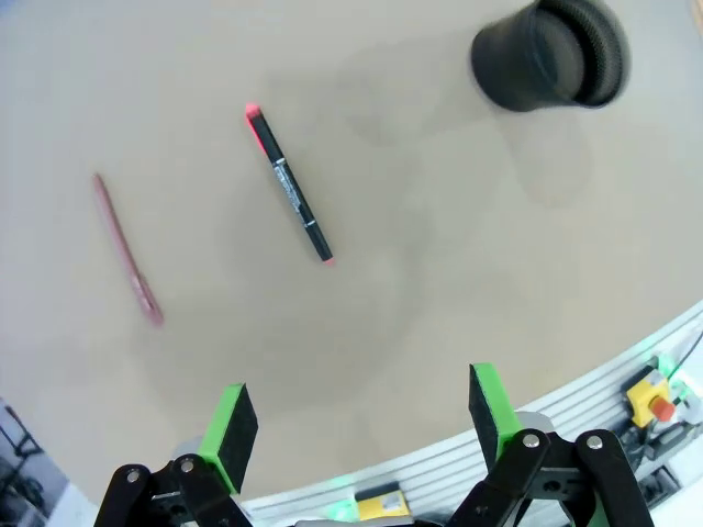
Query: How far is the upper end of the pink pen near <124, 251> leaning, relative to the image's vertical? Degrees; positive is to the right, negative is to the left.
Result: -23
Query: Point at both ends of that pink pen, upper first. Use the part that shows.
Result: <94, 174> and <158, 326>
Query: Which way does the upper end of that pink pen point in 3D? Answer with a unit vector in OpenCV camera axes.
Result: (-0.31, -0.91, -0.29)
